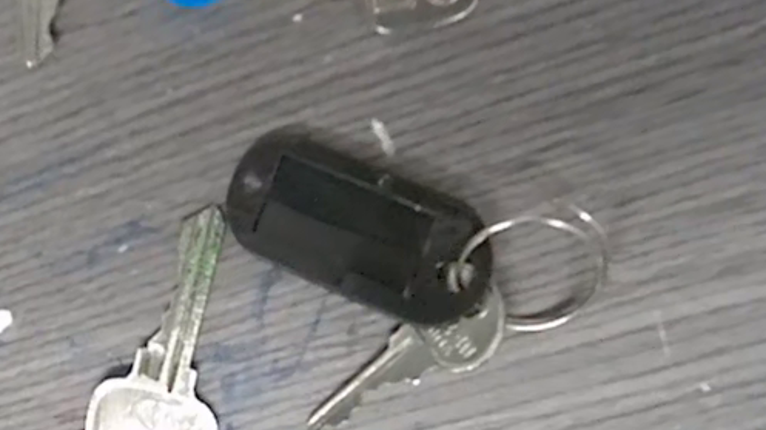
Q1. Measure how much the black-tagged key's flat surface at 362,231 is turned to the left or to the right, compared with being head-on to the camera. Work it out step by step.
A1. Normal (right, down, forward): (-0.12, -0.06, -0.99)
Result: 8° to the left

